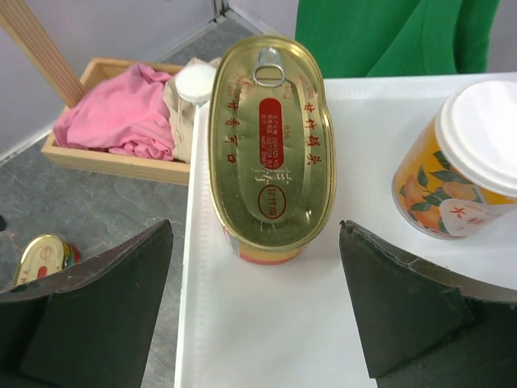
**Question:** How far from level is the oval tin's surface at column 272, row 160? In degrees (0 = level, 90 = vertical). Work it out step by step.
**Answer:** Normal (right, down, forward): x=0.04, y=-0.38, z=-0.92
Up: x=0.04, y=-0.41, z=-0.91
Result: 2 degrees

